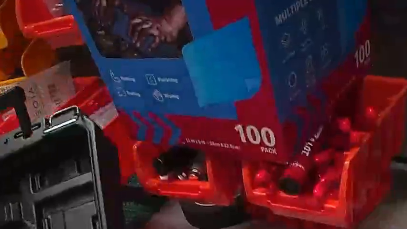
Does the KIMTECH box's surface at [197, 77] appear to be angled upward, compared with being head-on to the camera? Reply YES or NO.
NO

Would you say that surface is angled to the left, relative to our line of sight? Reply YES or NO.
YES

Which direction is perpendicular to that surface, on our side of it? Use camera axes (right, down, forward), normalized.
(-0.54, 0.53, -0.66)

